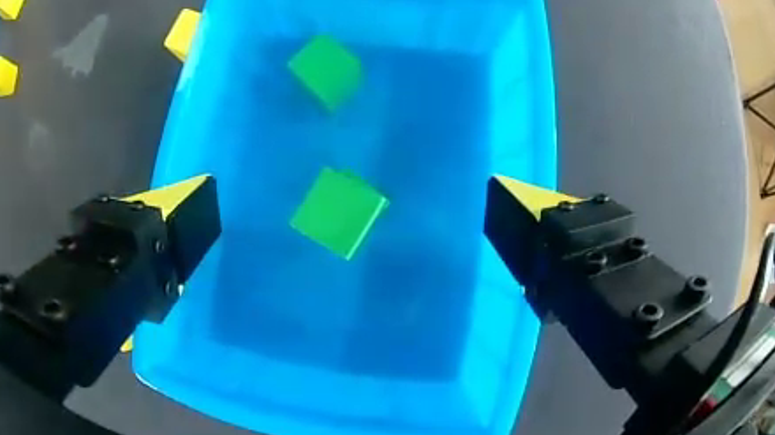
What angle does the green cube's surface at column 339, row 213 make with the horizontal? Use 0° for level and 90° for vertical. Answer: 2°
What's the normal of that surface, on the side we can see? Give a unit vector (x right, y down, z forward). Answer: x=0.02, y=-0.01, z=-1.00
